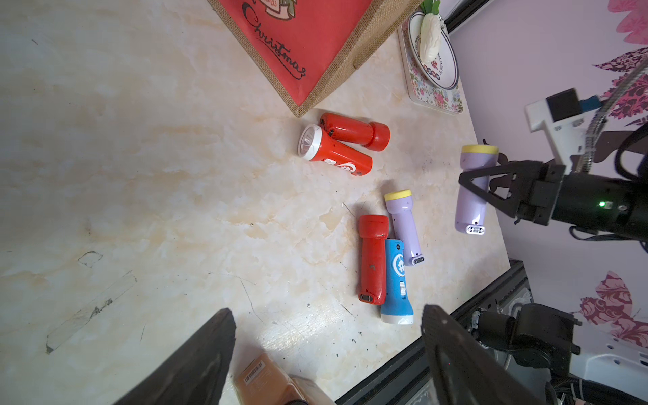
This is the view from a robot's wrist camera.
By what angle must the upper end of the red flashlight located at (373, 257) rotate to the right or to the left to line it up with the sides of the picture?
0 degrees

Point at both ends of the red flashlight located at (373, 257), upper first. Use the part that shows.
(373, 214) and (373, 304)

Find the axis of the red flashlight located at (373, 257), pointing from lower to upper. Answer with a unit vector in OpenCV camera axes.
[0.04, -0.99, 0.15]

